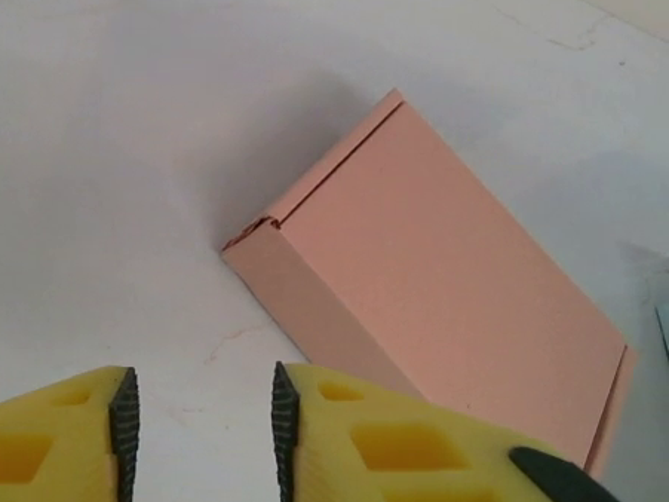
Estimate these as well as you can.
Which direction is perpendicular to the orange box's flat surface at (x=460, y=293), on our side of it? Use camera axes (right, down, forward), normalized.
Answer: [0.55, -0.32, -0.77]
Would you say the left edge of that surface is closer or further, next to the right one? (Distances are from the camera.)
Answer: Closer.
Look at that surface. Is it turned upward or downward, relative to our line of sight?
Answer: Upward.
